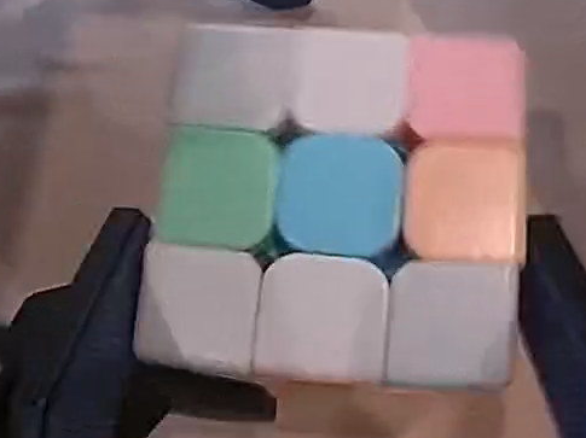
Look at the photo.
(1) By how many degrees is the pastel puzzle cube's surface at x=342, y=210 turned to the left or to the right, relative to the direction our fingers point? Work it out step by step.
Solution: Normal (right, down, forward): (-0.11, -0.22, -0.97)
Fingers: (0.04, -0.52, 0.85)
Result: left by 6°
